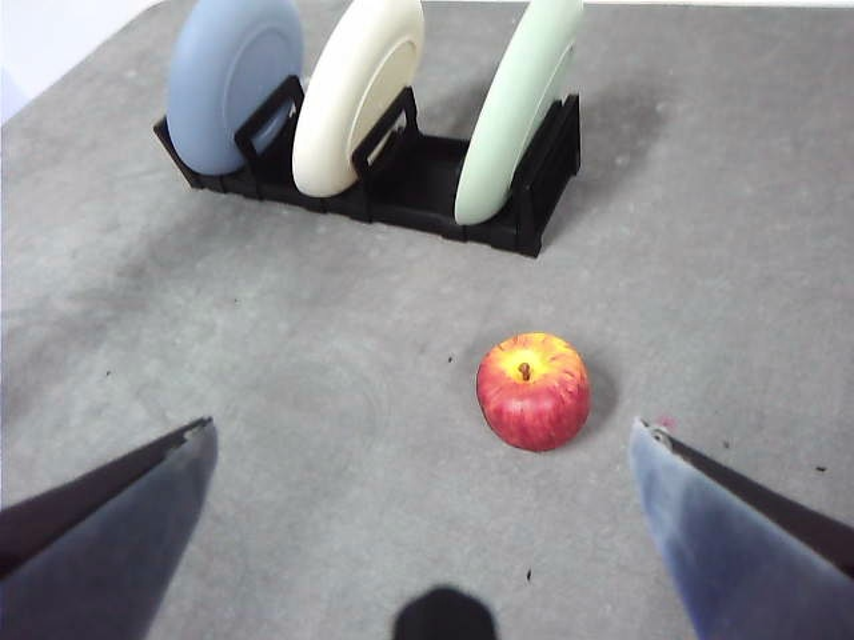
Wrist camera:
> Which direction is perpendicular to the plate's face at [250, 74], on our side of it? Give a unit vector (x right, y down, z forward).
[0.89, 0.45, -0.09]
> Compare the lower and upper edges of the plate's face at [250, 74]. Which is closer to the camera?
upper
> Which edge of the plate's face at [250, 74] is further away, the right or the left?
right
